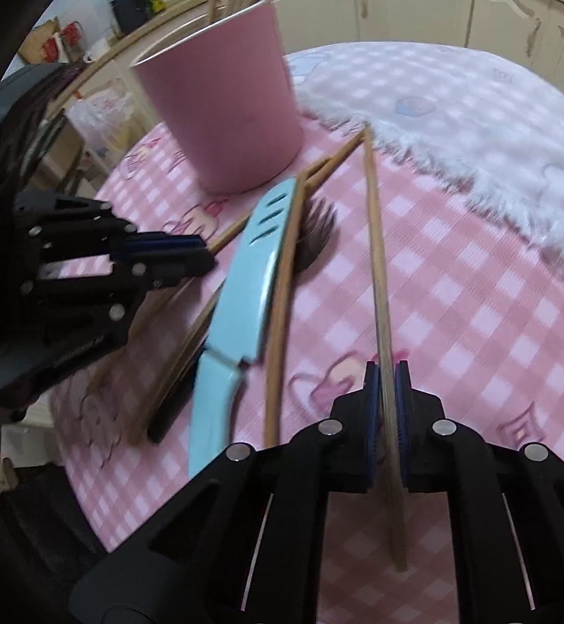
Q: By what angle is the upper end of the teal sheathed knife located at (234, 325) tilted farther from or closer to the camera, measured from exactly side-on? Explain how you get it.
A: Ends: upper (289, 176); lower (206, 481)
Axis, lower to upper (right, down, forward): [0.27, -0.95, 0.16]
Result: 5° farther
